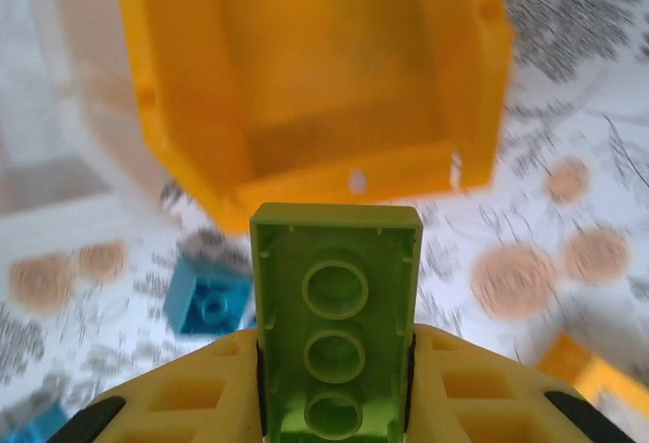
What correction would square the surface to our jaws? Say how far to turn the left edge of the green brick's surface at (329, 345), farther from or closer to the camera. turn it 4° closer to the camera
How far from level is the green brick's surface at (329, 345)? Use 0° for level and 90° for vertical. 8°
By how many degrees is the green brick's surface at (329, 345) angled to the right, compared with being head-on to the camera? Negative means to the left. -4
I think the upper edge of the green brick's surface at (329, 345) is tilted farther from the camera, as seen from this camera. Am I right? no
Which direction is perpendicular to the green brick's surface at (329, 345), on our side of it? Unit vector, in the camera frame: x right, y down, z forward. x=-0.07, y=0.25, z=-0.97
